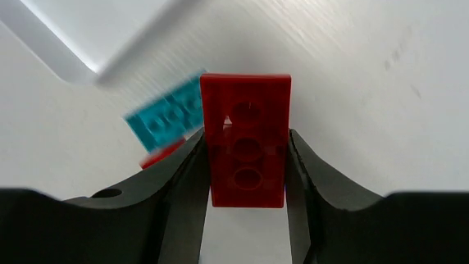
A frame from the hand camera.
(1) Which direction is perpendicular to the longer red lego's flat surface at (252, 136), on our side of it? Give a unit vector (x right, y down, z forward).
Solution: x=-0.02, y=0.45, z=-0.89
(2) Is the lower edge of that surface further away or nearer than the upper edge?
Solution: Further away.
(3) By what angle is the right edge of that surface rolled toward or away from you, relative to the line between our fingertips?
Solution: 3 degrees away.
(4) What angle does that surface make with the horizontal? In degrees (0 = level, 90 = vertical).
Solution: 7 degrees.
